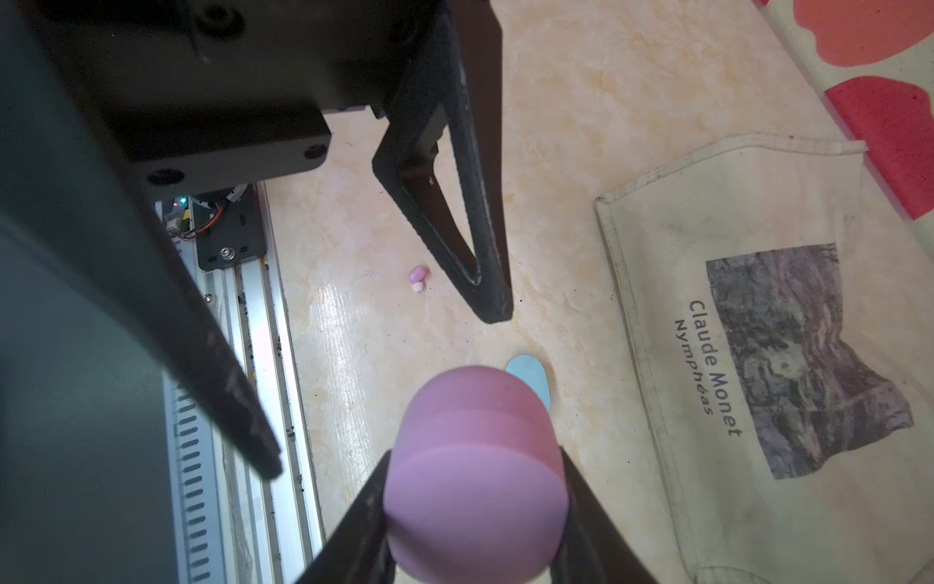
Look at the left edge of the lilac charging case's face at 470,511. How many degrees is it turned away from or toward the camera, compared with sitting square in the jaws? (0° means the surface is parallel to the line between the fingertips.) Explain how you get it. Normal (right, down, forward): (-0.05, 0.29, -0.95)
Line between the fingertips: (1.00, 0.01, -0.01)
Result: away by 2 degrees
